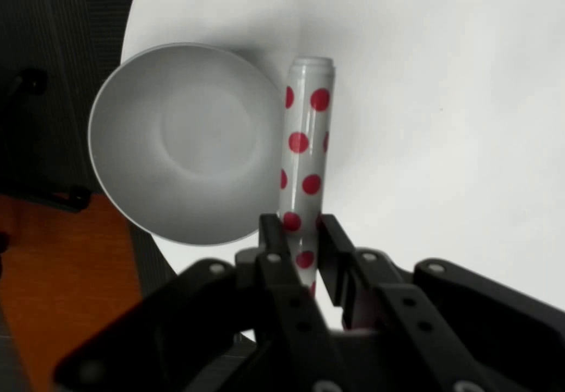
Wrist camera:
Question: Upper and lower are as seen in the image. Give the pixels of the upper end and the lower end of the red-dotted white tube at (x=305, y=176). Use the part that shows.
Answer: (x=311, y=56) and (x=299, y=291)

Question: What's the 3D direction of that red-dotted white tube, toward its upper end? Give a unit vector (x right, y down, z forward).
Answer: (0.04, -0.99, -0.16)

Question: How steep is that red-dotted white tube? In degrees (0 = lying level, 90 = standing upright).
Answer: 17°.

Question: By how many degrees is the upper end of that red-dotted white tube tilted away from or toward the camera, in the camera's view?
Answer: Toward the camera by 7°.

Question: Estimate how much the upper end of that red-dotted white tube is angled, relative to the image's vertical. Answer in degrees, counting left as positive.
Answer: -3

